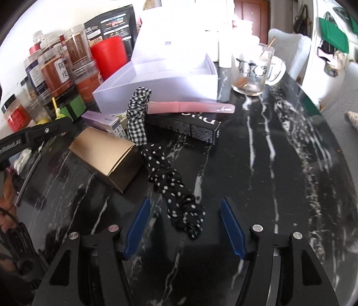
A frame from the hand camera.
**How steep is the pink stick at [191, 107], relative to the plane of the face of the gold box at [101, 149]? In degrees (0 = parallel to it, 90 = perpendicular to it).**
17°

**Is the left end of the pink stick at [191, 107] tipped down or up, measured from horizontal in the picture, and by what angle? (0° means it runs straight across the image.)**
Up by 1°

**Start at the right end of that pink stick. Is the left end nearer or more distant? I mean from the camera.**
Nearer

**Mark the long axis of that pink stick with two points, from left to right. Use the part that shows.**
[147, 108] and [235, 109]

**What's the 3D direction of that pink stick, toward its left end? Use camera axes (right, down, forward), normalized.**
[-0.94, 0.12, -0.33]

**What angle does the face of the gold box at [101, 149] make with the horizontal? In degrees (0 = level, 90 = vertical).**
1°

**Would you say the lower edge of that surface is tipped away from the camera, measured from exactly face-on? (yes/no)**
No

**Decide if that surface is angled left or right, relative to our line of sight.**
Left

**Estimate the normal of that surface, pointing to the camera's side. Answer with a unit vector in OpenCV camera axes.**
[-0.12, -0.62, -0.77]

